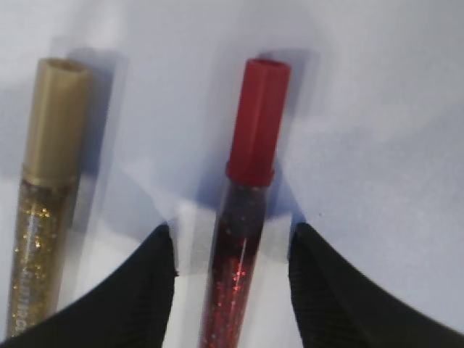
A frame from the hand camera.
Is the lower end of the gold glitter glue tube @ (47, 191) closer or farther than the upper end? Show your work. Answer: Ends: lower (27, 335); upper (65, 59)
Axis, upper to lower (right, down, forward): x=-0.31, y=0.86, z=0.41
Result: Farther.
